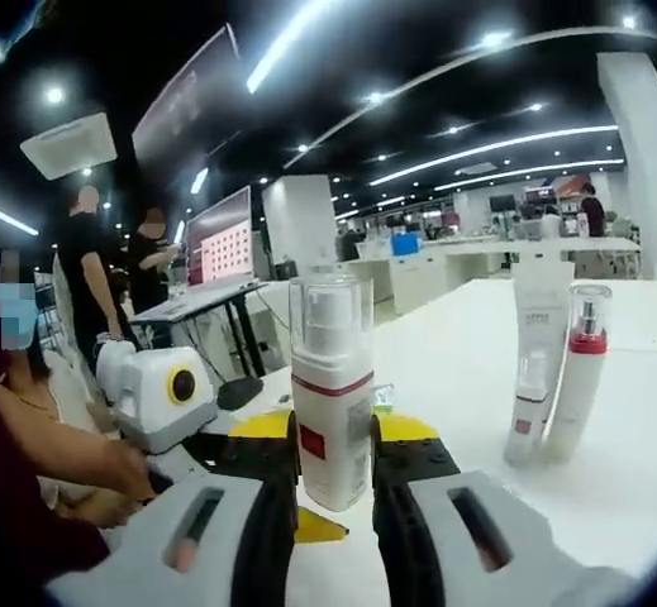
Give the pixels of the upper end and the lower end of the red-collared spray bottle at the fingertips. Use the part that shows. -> (333, 274) and (336, 510)
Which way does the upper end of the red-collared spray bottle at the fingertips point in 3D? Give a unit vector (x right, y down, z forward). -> [-0.01, -0.99, -0.12]
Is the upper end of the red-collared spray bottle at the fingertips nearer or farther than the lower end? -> Nearer
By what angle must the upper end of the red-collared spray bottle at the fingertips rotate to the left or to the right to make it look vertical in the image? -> Turn it to the right by 1 deg
